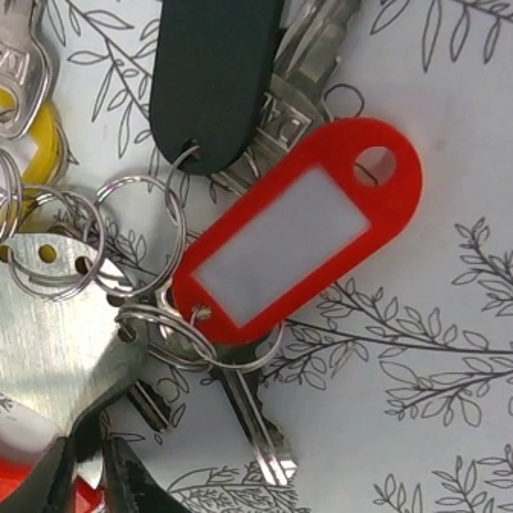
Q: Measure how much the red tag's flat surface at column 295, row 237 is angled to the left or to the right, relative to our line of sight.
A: to the left by 9 deg
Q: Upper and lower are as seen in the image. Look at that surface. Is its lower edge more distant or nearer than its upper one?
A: more distant
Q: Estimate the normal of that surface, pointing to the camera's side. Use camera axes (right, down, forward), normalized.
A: x=-0.20, y=0.26, z=-0.94
